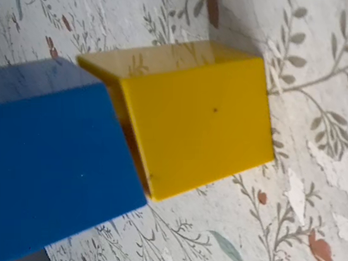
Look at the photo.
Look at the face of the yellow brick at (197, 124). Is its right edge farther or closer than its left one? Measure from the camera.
Farther

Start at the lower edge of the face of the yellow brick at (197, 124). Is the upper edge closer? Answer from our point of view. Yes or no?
Yes

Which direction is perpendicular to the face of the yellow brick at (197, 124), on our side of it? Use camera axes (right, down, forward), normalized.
[0.37, 0.27, -0.89]

